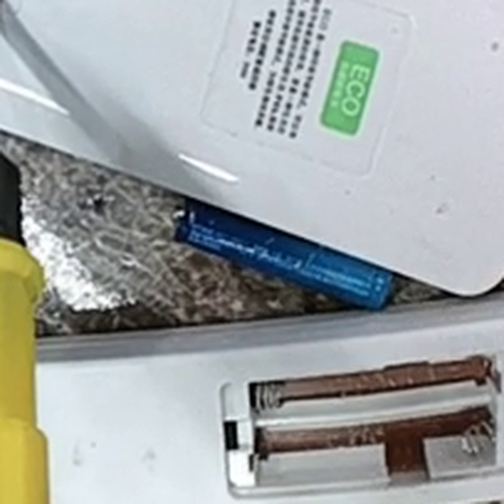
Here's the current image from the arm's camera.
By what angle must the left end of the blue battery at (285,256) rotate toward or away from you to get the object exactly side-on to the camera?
Turn it away from me by 3 deg
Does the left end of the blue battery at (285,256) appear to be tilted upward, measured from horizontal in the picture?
Yes
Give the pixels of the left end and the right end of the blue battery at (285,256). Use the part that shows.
(181,217) and (389,295)
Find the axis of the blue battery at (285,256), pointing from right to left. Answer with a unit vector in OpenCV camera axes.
(-0.94, -0.35, -0.01)
